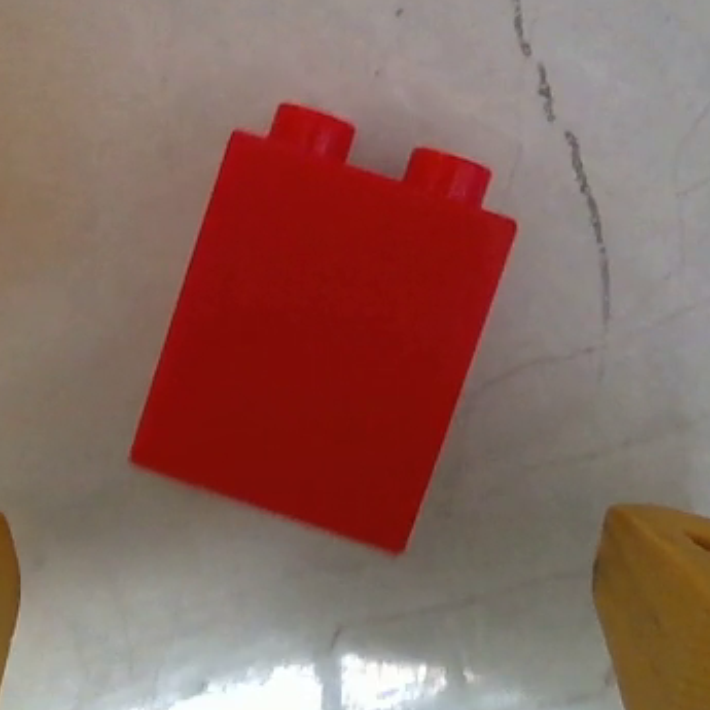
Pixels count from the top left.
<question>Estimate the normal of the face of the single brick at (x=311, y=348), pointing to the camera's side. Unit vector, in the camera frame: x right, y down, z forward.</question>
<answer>[0.01, 0.20, -0.98]</answer>
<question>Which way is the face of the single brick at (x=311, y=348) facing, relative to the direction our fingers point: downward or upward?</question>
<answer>upward</answer>
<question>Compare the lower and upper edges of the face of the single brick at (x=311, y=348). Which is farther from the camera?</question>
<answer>the lower edge</answer>
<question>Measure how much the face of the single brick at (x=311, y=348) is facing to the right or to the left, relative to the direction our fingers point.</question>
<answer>to the left by 3°</answer>
